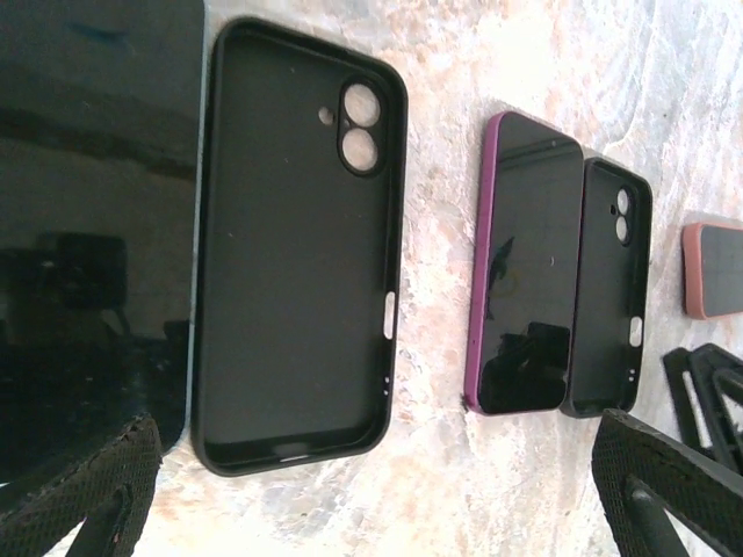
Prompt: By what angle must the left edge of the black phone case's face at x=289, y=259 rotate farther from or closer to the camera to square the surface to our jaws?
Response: turn it 35° farther from the camera

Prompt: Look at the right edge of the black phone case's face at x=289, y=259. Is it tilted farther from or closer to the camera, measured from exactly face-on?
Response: farther

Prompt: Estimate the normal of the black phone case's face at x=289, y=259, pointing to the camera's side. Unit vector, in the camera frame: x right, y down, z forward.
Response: [0.57, -0.01, -0.82]

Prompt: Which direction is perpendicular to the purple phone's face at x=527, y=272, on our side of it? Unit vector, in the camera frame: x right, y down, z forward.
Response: [0.54, 0.02, -0.84]

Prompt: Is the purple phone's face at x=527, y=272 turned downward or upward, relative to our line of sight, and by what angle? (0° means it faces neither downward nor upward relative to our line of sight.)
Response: 1° down

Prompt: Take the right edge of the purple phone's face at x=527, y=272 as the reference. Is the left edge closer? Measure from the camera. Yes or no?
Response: yes

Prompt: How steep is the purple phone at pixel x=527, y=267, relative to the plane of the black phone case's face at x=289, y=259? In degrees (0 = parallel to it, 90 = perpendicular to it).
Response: 2°

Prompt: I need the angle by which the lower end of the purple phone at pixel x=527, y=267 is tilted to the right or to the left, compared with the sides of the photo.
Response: 5° left

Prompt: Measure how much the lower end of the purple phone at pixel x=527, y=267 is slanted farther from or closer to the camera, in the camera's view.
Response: 6° closer

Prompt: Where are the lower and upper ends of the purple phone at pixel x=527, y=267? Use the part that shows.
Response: x=514, y=419 and x=540, y=111

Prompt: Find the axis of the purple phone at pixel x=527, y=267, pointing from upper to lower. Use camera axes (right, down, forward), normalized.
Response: [-0.10, 0.99, -0.04]

